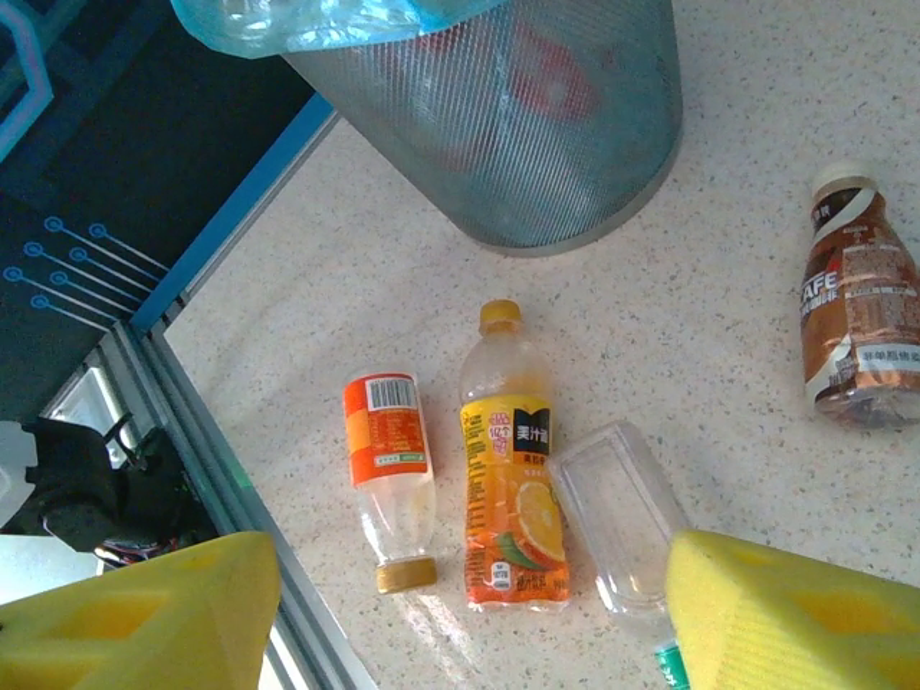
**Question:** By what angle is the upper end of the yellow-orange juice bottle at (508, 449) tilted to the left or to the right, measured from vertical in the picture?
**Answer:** To the left by 4 degrees

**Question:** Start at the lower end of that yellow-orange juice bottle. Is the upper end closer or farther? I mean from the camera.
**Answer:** Farther

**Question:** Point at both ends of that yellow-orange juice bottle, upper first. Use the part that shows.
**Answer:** (497, 300) and (520, 611)

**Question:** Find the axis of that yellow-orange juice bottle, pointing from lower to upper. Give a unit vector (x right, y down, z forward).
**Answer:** (-0.03, -0.87, 0.49)

